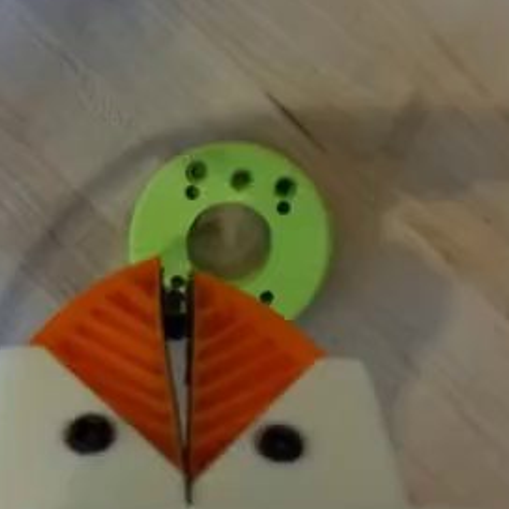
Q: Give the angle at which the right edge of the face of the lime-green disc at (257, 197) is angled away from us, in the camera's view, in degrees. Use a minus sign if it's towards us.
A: 4
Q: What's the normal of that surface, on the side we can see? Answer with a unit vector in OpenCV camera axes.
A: (0.06, 0.17, -0.98)
